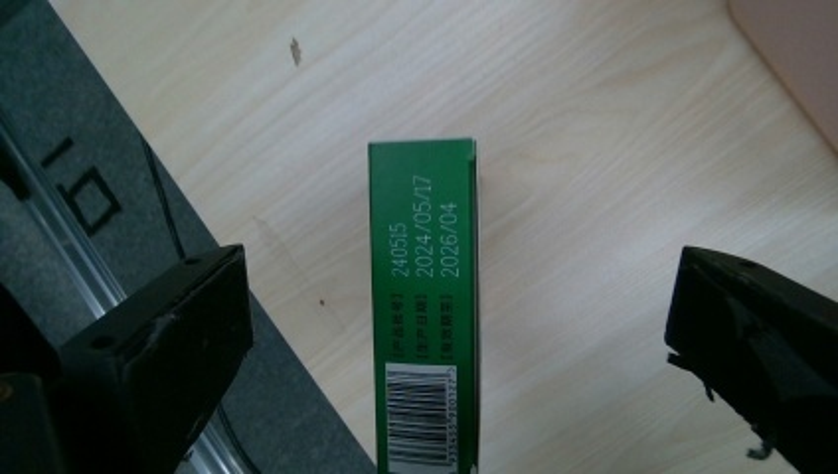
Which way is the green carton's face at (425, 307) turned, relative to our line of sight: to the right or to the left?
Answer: Left.
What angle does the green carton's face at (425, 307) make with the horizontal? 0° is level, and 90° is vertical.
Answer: 2°.
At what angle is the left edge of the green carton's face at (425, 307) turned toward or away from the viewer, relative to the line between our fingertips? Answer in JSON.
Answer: {"direction": "away", "degrees": 9}
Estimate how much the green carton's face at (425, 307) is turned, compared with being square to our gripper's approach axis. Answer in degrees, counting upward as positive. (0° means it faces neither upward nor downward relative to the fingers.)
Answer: 14
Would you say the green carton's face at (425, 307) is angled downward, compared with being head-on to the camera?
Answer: Yes.
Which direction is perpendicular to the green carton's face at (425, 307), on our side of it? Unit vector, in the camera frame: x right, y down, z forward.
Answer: [-0.16, 0.08, -0.98]
